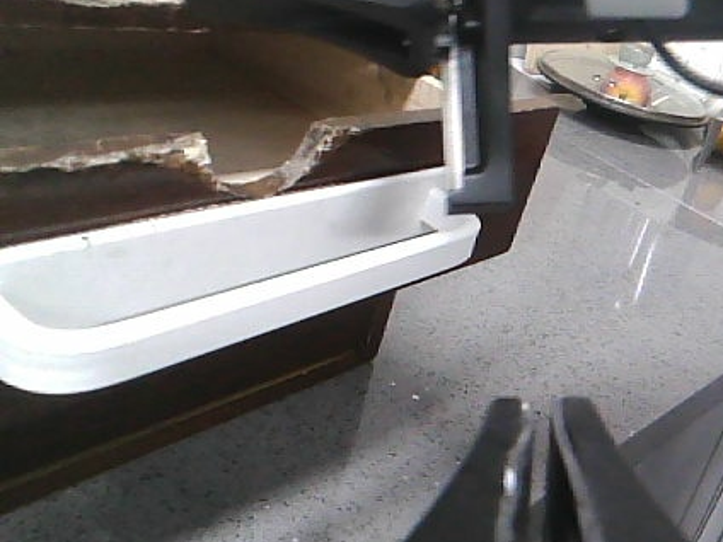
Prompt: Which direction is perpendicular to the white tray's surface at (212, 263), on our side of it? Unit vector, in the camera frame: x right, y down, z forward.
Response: (0.69, 0.41, -0.60)

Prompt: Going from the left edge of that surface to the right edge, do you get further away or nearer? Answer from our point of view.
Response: further away

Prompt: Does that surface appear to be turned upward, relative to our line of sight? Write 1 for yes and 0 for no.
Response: 0

